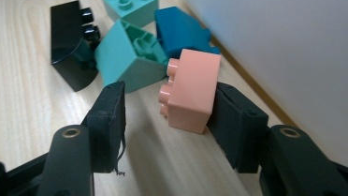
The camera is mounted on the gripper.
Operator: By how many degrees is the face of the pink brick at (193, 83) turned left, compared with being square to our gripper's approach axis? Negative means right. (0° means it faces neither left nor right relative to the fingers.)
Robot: 6
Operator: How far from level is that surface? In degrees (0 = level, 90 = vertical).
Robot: 8°.
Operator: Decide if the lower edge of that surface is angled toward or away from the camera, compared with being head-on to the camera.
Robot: Toward.
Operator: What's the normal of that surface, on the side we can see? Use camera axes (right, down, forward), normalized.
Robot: (0.04, -0.30, -0.95)
